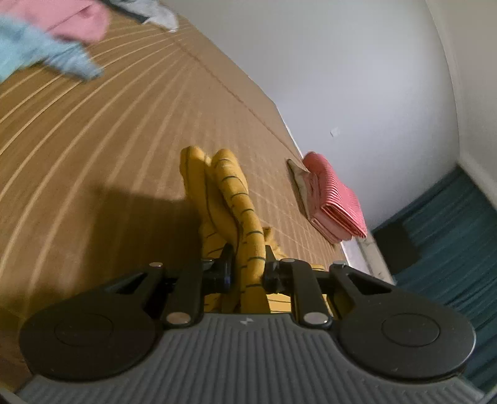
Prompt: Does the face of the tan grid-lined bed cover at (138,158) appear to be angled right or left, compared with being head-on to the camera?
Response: Right

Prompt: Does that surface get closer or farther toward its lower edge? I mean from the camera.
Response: Closer

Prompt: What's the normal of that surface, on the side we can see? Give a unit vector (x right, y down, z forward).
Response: (0.75, -0.51, -0.43)

